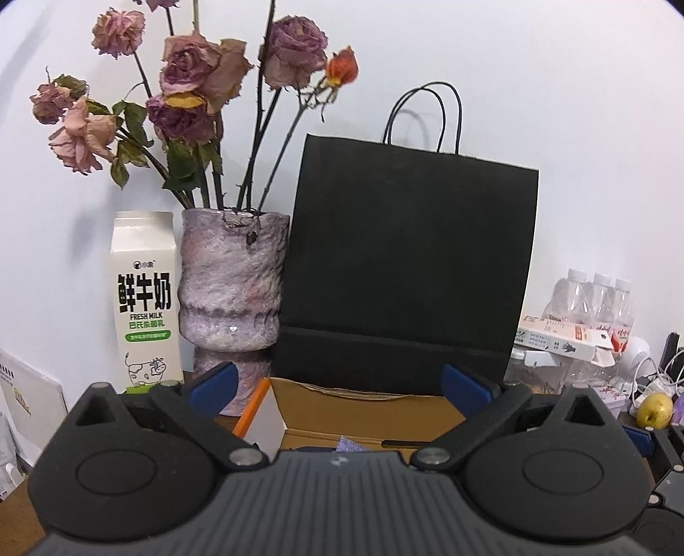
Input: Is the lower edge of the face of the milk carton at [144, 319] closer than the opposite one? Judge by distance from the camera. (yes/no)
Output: No.
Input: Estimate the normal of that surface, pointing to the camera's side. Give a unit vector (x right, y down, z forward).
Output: (0.57, 0.18, -0.80)
